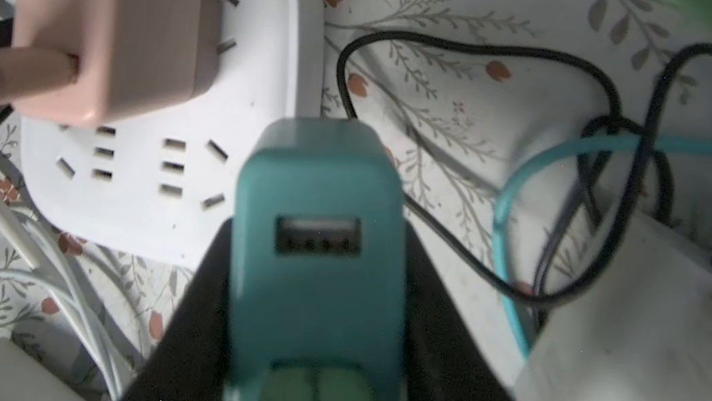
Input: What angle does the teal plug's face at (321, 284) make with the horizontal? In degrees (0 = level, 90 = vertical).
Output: 15°
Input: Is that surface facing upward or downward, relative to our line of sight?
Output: down
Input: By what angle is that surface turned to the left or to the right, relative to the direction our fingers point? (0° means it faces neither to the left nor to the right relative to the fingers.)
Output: 2° left
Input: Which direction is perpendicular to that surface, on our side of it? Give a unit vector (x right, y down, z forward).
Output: (0.06, 0.32, -0.94)
